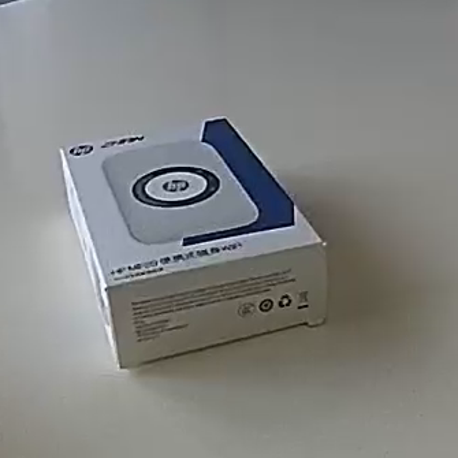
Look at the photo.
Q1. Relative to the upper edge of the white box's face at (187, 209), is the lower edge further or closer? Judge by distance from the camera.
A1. closer

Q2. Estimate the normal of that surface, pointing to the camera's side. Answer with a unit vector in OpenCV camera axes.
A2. x=-0.06, y=-0.86, z=-0.51

